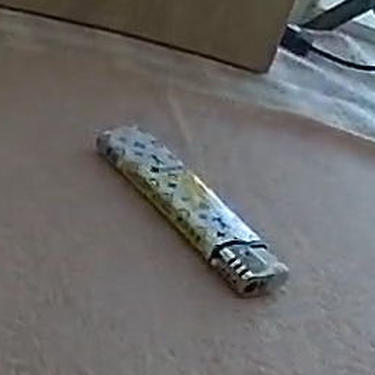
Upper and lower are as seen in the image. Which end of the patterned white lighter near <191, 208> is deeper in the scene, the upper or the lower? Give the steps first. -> Ends: lower <270, 295>; upper <108, 126>
Axis, upper to lower (right, down, forward): [0.60, 0.62, -0.51]
Result: the upper end
